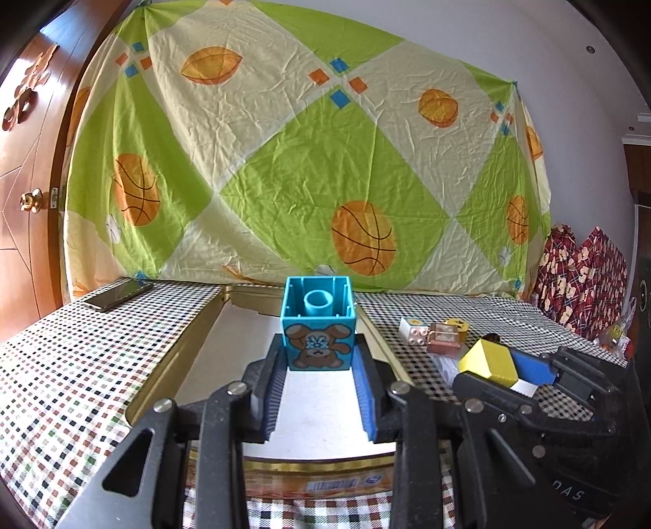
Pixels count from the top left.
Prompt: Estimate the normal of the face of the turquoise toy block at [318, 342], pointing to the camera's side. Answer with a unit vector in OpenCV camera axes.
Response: x=0.02, y=0.46, z=-0.89

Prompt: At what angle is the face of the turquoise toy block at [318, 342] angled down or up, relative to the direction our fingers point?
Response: 15 deg down

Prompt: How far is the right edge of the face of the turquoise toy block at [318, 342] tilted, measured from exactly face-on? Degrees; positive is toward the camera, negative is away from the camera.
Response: 0

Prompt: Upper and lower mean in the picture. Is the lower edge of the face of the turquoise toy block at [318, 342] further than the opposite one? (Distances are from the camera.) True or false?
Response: true

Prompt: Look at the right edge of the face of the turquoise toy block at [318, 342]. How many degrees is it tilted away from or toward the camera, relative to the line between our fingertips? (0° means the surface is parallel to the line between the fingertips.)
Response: 1 deg toward

